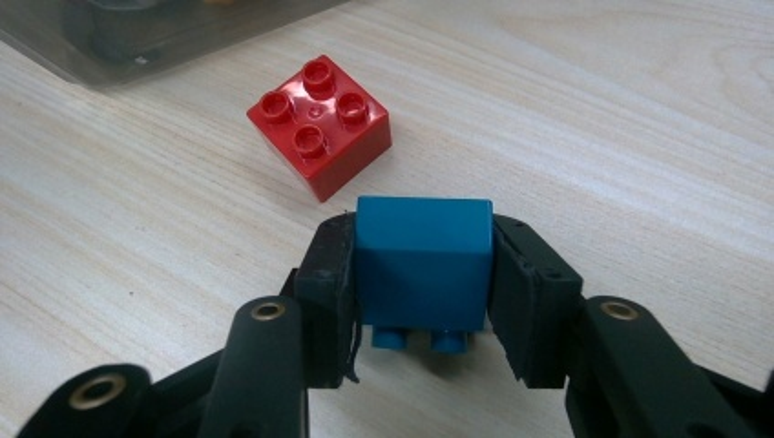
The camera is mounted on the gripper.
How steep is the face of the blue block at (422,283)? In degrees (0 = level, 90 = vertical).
40 degrees

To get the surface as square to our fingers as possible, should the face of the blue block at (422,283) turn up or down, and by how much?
turn it 4 degrees up

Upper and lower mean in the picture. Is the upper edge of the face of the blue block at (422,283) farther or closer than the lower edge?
closer

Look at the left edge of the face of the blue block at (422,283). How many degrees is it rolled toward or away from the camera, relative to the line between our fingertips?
4 degrees away

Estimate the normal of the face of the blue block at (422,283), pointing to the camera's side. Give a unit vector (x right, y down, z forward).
(-0.07, 0.36, -0.93)

